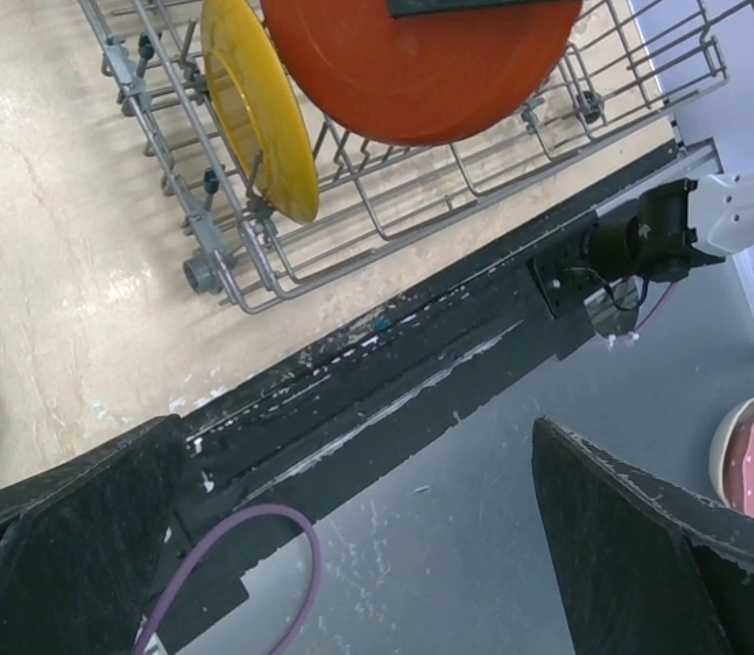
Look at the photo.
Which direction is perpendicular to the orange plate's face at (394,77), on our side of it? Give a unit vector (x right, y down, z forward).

(-0.53, 0.44, -0.72)

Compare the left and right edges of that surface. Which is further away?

Left.

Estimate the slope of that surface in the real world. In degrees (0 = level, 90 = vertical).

70 degrees.

